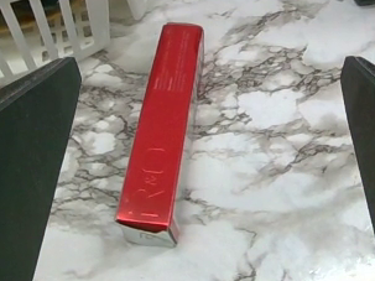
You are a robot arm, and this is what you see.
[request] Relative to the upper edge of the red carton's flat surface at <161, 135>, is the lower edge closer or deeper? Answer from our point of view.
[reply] closer
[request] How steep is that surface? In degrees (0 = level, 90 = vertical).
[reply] 1 degree
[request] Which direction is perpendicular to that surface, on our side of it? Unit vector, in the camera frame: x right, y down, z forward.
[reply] [-0.03, -0.43, -0.90]
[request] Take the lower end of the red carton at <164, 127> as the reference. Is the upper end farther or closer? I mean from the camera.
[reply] farther
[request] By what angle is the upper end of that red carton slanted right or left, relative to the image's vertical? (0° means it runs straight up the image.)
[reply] 13 degrees right
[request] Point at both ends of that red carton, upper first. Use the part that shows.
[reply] <188, 23> and <138, 243>
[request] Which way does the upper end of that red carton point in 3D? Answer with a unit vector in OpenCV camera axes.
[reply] [0.17, -0.89, 0.42]
